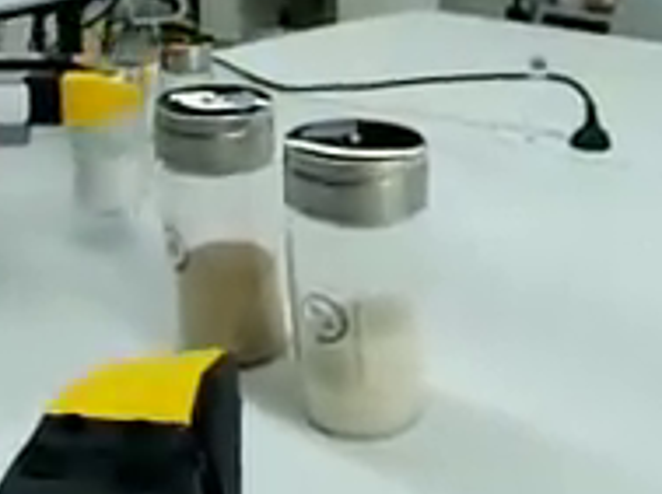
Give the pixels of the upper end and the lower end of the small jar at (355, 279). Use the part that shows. (352, 120) and (364, 436)
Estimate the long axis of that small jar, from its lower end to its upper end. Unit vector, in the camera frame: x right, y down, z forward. [-0.02, -0.91, -0.41]
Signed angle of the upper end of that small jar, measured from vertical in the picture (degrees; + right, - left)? -2
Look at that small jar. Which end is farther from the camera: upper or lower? The lower end.
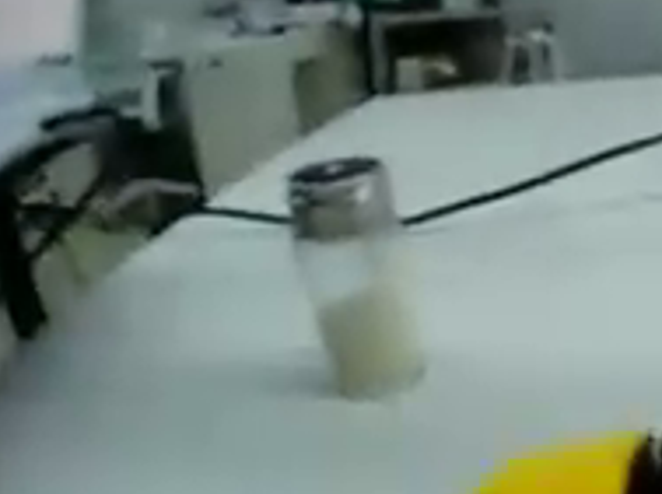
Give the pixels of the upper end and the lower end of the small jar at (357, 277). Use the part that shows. (333, 159) and (388, 394)
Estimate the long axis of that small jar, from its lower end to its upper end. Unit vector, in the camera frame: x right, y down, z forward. [-0.20, -0.93, -0.30]
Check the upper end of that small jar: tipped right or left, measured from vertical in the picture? Left.
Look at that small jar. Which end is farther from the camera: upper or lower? The lower end.
